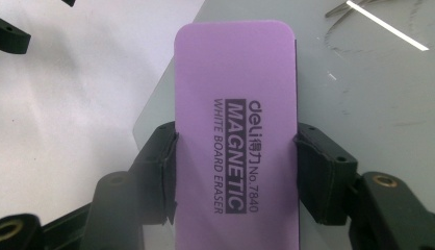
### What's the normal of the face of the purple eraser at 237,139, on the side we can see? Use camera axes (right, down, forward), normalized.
[-0.09, -0.02, -1.00]

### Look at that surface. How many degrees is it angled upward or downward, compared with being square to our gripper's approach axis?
18° up

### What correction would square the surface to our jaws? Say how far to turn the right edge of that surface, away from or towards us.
Turn it 7° away from us

